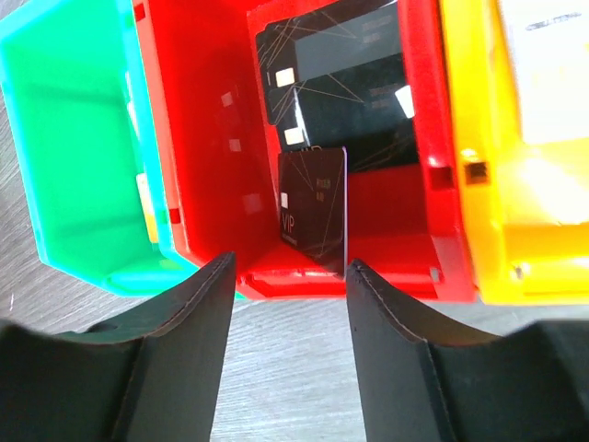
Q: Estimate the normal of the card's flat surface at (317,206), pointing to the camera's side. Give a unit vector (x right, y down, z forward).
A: x=-0.84, y=-0.01, z=-0.54
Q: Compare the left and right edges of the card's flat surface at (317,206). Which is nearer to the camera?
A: Right.
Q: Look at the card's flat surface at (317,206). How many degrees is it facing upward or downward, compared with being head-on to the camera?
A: 3° up.
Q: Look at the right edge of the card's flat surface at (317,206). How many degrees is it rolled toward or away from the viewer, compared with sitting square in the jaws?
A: 57° toward.
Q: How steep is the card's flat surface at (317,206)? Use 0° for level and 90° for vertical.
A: 30°.
